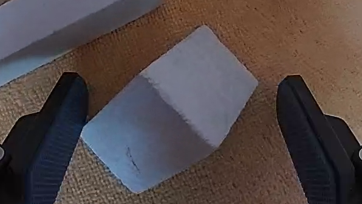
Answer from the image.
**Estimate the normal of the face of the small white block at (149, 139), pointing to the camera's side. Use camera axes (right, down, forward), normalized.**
x=-0.35, y=0.38, z=-0.86

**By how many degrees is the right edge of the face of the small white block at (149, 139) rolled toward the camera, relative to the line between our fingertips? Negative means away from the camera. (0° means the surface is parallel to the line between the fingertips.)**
21

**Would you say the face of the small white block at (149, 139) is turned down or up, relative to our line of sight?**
down

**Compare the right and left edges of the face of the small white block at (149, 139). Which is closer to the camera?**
the right edge

